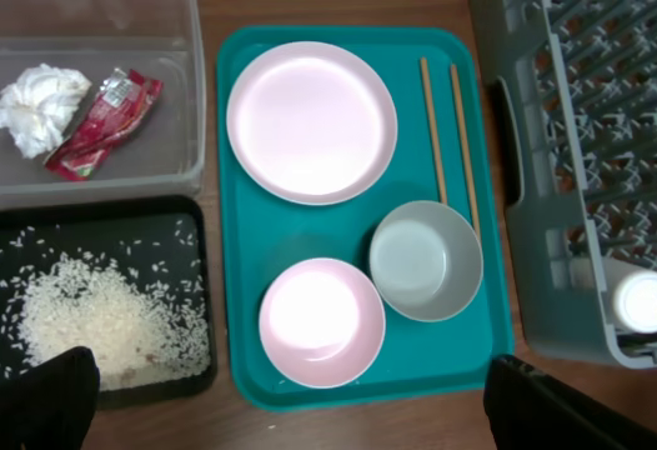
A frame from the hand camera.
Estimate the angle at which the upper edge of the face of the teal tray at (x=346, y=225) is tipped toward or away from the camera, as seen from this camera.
7° away.
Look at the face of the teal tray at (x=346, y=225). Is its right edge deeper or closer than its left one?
Deeper.
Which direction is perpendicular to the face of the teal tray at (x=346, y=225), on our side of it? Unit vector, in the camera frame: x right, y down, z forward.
[0.21, -0.13, -0.97]
